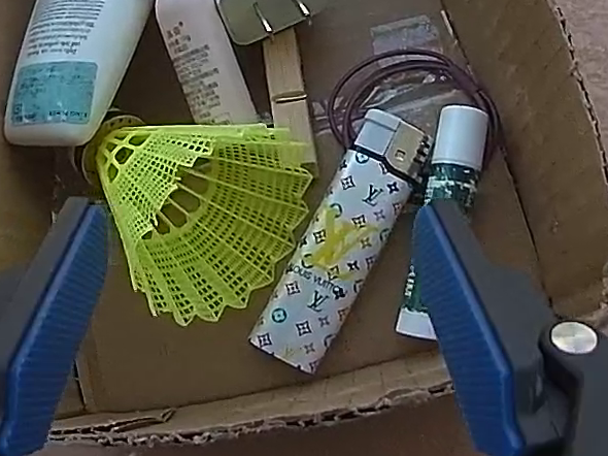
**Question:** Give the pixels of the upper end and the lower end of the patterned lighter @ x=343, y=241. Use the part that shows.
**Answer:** x=403, y=119 and x=279, y=359

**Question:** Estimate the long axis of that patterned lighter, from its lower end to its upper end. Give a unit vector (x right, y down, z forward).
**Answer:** [0.46, -0.89, 0.06]

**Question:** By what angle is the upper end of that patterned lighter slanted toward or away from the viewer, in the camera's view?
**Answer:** away by 4 degrees

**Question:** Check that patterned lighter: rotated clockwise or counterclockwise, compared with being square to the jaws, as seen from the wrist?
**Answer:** CW

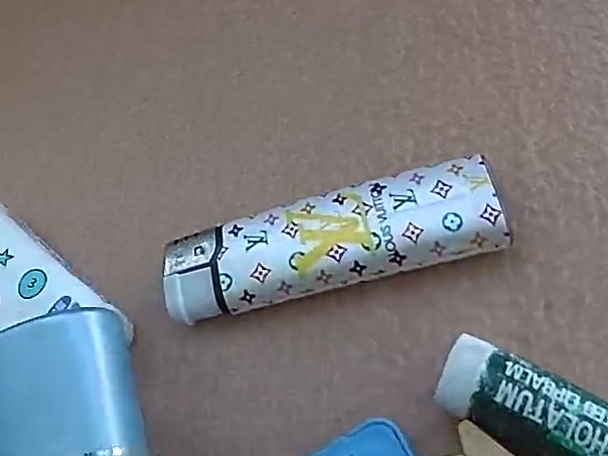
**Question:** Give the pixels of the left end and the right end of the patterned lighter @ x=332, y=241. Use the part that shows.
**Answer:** x=162, y=296 and x=502, y=193

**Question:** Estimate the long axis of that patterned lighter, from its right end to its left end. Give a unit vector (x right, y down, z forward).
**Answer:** [-0.93, 0.32, 0.17]

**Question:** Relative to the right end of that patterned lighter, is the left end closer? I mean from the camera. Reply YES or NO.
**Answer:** NO

